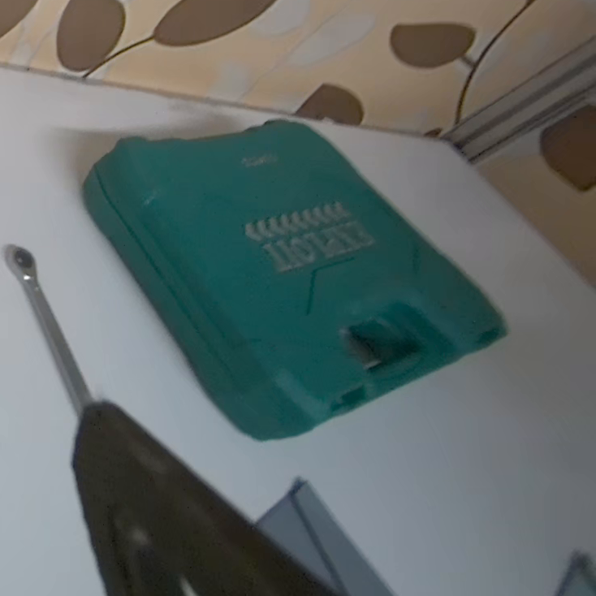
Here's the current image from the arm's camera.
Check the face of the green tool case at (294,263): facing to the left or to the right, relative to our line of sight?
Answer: right
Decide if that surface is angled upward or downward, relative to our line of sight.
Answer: up
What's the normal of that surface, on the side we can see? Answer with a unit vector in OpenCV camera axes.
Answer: [0.69, -0.48, -0.54]
